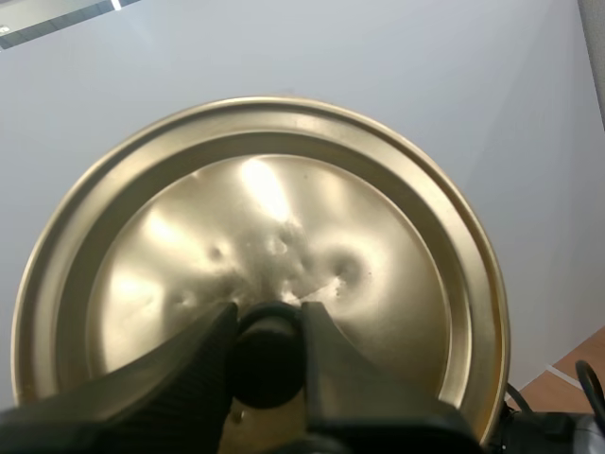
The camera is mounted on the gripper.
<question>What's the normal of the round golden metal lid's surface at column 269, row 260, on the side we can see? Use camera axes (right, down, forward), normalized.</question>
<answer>x=-0.03, y=-0.06, z=-1.00</answer>
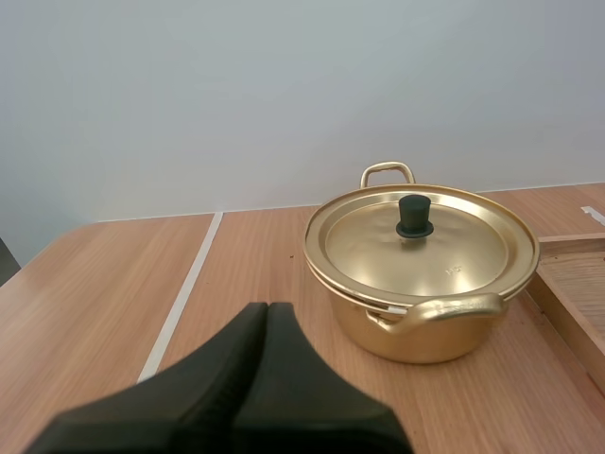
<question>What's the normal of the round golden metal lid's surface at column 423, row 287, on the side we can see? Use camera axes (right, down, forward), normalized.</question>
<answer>x=-0.12, y=-0.86, z=-0.49</answer>
